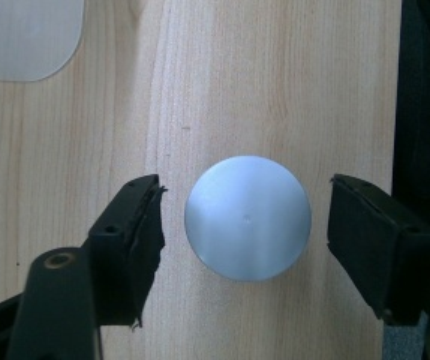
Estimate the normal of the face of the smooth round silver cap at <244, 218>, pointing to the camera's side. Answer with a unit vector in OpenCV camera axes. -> (-0.07, -0.05, -1.00)
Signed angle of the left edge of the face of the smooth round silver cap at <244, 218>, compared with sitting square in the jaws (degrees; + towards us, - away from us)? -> -5
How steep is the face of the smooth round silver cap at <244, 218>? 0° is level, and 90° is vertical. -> 2°
